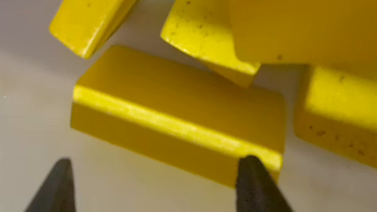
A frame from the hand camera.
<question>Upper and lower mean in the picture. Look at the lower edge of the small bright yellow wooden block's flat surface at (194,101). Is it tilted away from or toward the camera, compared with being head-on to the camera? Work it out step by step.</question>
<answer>Normal (right, down, forward): (0.14, -0.80, -0.59)
Result: Toward.</answer>
